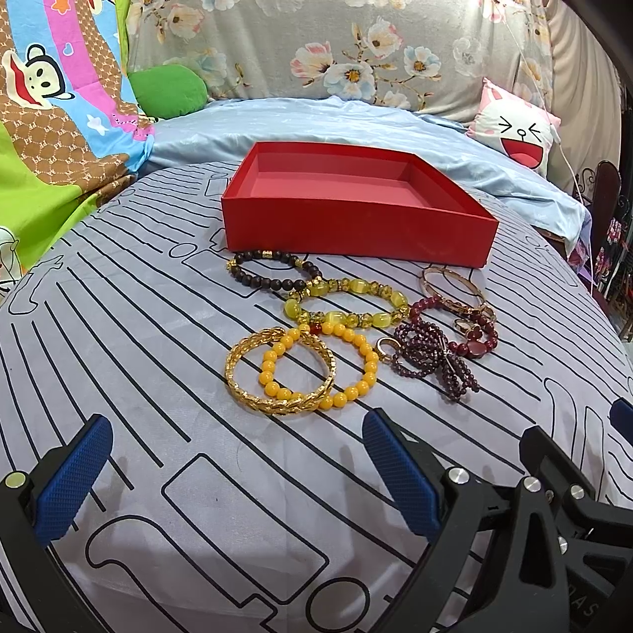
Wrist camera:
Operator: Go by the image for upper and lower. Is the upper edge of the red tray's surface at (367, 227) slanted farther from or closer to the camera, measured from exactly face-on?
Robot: Closer.
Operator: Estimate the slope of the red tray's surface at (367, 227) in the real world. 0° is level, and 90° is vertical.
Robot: 88 degrees.
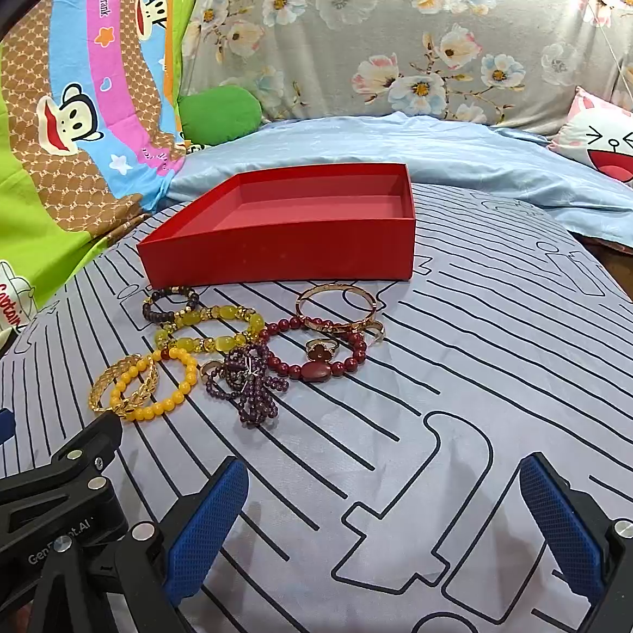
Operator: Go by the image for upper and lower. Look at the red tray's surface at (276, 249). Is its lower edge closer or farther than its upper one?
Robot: Farther.
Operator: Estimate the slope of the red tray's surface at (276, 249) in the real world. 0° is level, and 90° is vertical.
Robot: 88 degrees.
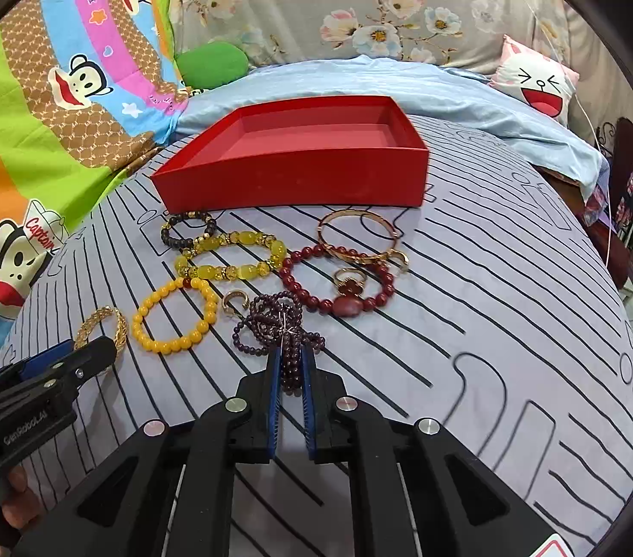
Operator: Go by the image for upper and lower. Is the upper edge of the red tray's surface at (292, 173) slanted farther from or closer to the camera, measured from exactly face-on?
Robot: Closer.
